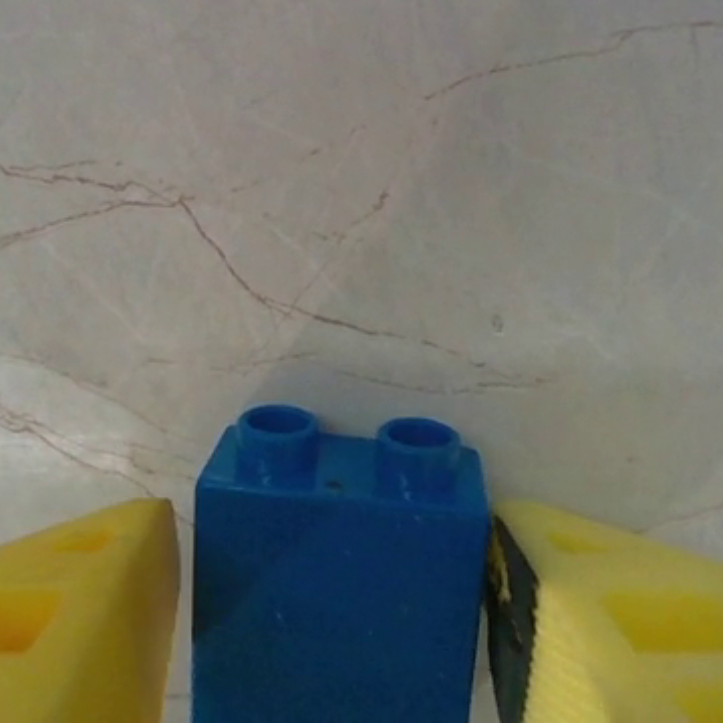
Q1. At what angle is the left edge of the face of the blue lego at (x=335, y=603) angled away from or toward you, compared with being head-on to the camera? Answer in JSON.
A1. {"direction": "away", "degrees": 3}

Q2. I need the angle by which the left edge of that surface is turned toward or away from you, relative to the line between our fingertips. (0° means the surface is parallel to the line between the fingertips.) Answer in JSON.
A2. {"direction": "away", "degrees": 3}

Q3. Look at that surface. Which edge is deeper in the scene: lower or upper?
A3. the lower edge

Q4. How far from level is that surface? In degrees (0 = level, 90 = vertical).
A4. 3°

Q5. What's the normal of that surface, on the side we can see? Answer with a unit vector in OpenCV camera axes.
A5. x=-0.01, y=0.32, z=-0.95

